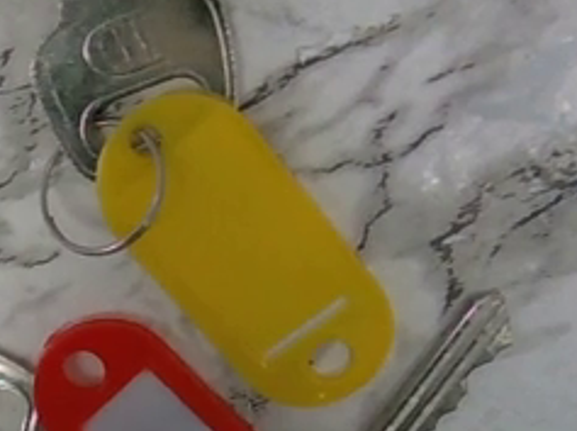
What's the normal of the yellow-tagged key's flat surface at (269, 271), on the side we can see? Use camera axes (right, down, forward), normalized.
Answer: [0.04, 0.28, -0.96]
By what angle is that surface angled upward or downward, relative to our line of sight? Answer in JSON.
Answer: {"direction": "down", "degrees": 19}
